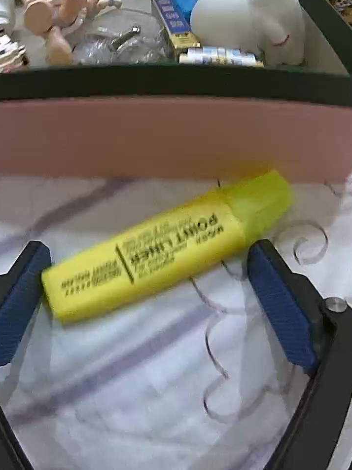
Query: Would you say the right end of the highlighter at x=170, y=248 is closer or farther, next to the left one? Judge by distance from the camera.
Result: Farther
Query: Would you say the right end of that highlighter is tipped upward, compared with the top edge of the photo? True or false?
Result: True
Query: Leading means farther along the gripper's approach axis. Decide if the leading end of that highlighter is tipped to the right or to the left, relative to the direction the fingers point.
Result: To the right
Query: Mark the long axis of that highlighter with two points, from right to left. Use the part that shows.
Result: x=288, y=180 and x=47, y=305
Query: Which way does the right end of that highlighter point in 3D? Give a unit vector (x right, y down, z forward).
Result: (0.87, -0.45, 0.18)
